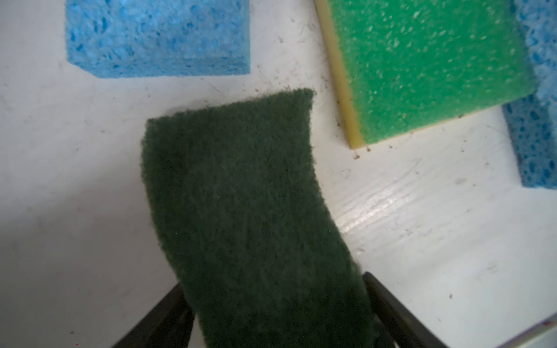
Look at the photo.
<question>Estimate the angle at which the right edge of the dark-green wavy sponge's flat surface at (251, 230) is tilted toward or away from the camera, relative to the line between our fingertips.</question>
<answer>0 degrees</answer>
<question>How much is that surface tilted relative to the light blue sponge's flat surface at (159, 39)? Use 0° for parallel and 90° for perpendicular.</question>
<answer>2 degrees</answer>
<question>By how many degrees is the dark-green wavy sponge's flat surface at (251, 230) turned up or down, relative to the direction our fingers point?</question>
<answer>up by 28 degrees</answer>
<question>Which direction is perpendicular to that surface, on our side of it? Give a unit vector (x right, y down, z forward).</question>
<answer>(0.02, -0.01, -1.00)</answer>
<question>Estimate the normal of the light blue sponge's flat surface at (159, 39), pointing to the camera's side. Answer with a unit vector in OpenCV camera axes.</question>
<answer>(0.01, 0.03, -1.00)</answer>
